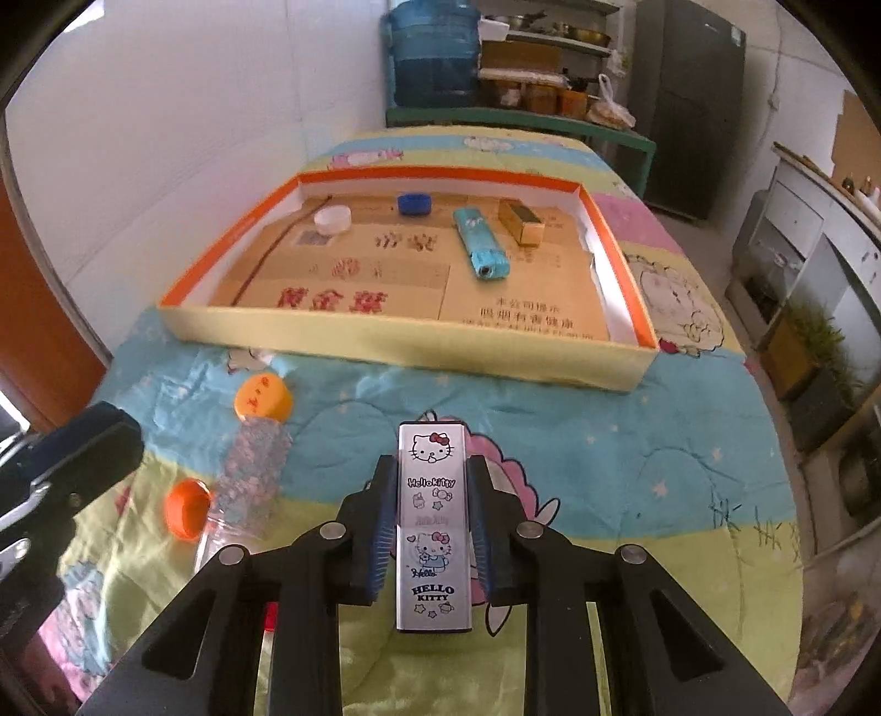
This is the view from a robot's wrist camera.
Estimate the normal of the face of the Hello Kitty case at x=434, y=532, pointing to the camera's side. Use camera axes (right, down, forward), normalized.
(-0.02, -0.62, -0.79)
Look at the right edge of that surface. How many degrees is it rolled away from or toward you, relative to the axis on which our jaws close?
toward by 2 degrees
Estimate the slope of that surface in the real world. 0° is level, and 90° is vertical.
3 degrees
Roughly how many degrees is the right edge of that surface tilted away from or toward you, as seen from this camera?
toward by 2 degrees
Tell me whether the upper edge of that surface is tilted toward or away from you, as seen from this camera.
away
